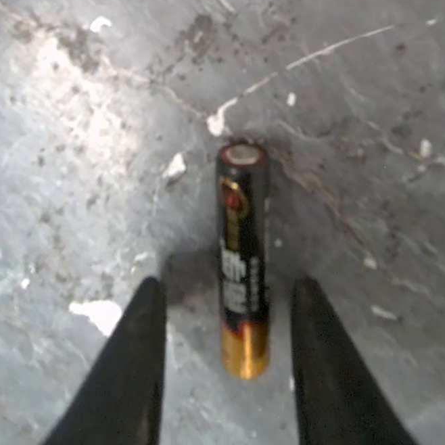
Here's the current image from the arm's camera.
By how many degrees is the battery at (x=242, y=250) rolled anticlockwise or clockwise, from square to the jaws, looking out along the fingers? anticlockwise by 1 degree
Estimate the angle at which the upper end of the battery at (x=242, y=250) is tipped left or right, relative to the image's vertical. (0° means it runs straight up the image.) left by 1 degree
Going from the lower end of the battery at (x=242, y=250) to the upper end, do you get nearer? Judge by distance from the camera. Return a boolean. true
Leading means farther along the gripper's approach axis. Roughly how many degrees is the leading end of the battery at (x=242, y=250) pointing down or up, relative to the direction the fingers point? up by 75 degrees
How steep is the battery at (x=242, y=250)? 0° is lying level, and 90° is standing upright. 2 degrees
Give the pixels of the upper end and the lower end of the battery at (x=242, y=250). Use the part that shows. (x=241, y=142) and (x=244, y=379)
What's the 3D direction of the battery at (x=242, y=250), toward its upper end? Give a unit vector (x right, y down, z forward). (-0.03, -0.85, -0.53)
